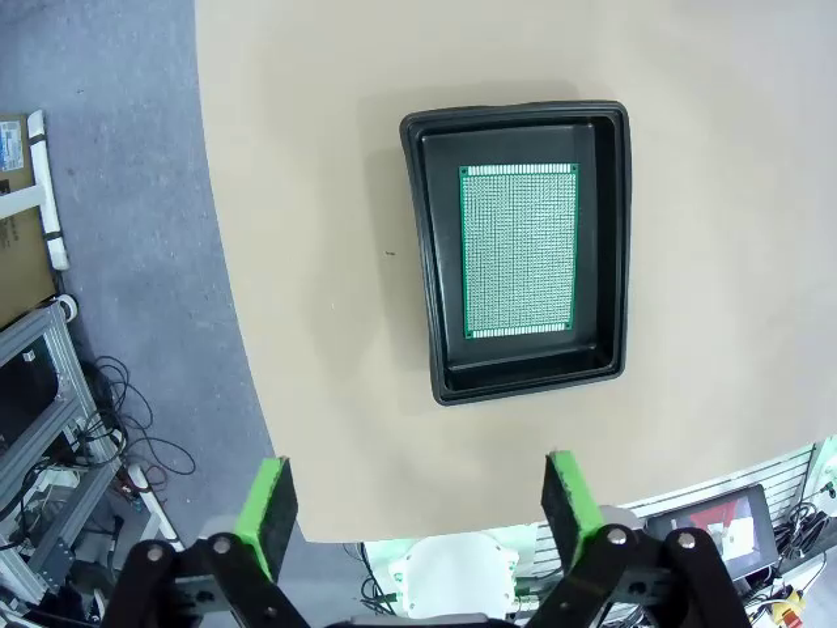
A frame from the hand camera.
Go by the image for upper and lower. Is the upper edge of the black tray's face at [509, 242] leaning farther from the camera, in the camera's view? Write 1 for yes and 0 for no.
0
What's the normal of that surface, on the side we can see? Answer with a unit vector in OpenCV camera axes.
x=0.05, y=0.39, z=-0.92
